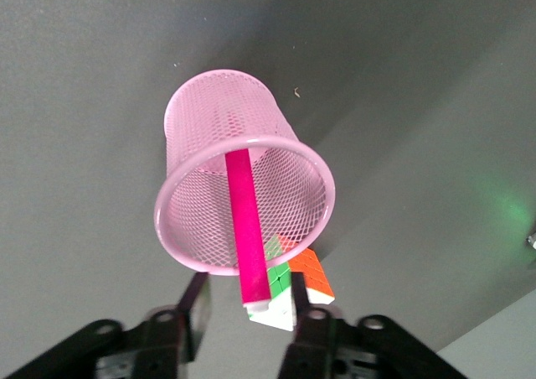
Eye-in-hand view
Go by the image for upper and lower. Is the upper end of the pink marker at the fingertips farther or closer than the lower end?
Farther.

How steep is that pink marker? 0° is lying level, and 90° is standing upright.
69 degrees.

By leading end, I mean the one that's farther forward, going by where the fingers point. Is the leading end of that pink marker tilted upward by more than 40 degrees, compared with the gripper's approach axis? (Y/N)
Y

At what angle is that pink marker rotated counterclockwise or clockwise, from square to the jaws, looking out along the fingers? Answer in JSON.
{"direction": "CCW", "degrees": 12}

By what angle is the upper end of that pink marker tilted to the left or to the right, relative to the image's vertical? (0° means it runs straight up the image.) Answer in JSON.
{"direction": "left", "degrees": 9}

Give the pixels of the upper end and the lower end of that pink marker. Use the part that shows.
(234, 150) and (260, 311)

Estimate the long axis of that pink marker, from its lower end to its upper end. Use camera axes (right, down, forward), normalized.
x=-0.18, y=-0.86, z=0.49

